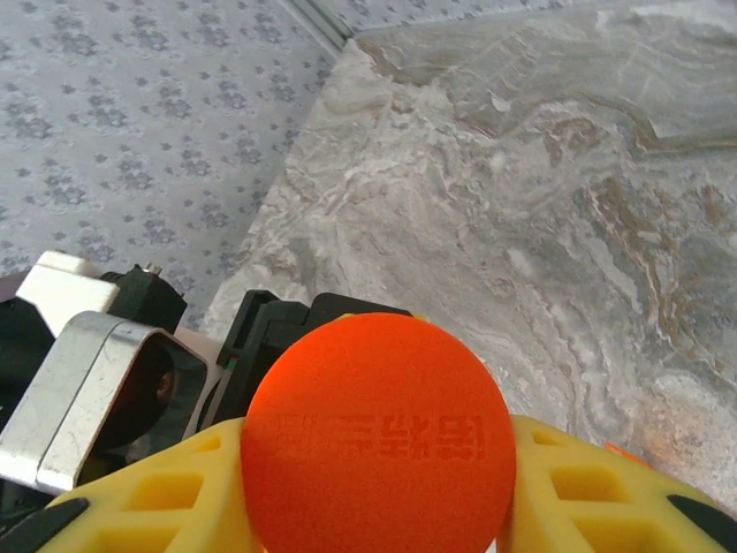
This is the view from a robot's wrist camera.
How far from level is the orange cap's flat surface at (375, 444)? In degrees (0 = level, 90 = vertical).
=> 37°
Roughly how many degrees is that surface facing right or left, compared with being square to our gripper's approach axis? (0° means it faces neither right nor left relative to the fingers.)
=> left by 2°
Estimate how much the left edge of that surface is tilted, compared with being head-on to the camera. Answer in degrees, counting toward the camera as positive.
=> -2
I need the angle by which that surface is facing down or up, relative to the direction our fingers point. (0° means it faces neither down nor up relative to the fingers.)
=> up by 44°
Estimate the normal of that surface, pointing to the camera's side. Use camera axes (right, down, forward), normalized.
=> (-0.04, -0.33, -0.94)
